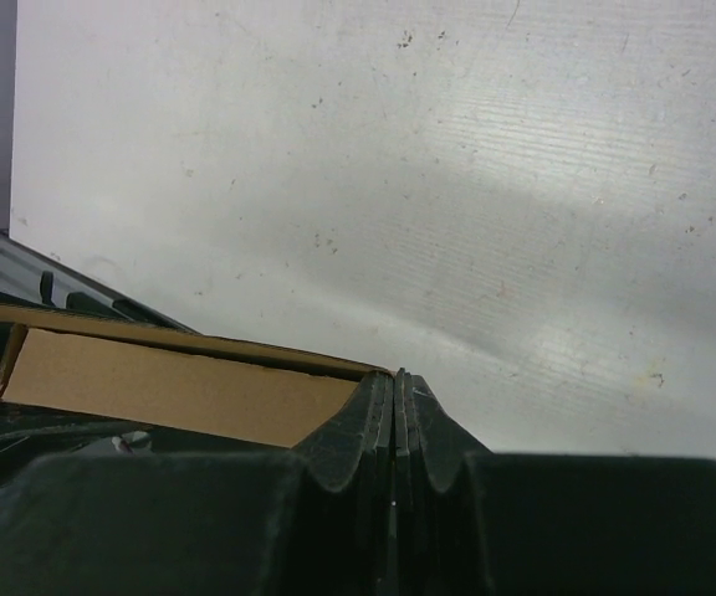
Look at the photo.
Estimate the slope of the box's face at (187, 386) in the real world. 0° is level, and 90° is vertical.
33 deg

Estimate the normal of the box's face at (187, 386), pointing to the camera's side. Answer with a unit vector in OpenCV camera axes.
x=-0.06, y=-0.17, z=-0.98

